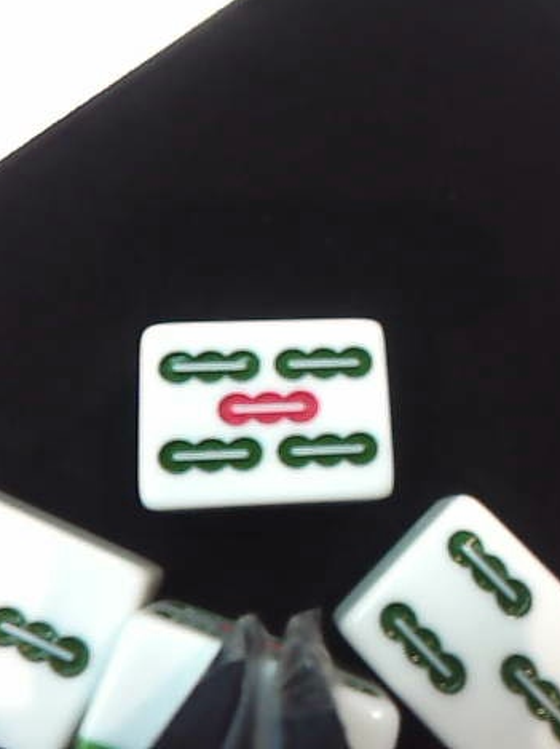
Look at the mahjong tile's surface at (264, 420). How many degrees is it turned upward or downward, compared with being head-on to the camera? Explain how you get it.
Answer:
Normal (right, down, forward): x=0.00, y=-0.22, z=-0.97
Result: Upward by 9°.
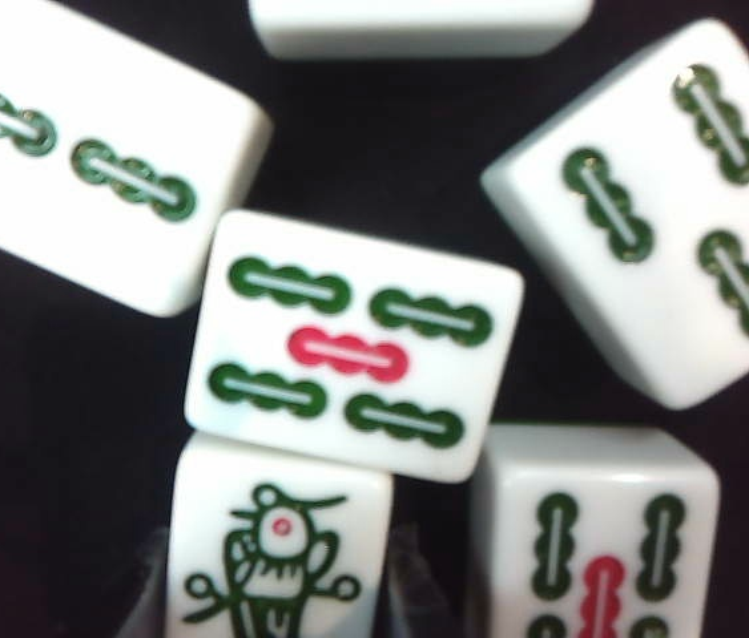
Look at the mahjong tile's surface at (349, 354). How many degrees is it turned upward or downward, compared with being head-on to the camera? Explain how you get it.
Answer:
Normal (right, down, forward): x=0.04, y=0.19, z=-0.98
Result: Downward by 14°.
